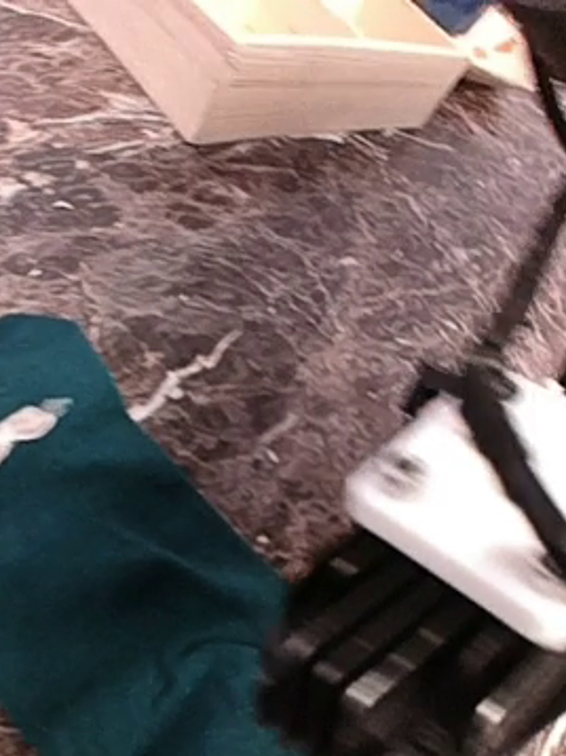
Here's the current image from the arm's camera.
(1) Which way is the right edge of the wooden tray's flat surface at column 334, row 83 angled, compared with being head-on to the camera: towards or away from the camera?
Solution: Away from the camera
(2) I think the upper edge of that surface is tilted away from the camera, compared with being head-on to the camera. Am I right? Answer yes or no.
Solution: No
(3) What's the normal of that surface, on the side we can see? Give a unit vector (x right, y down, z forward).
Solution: x=0.55, y=0.77, z=-0.31
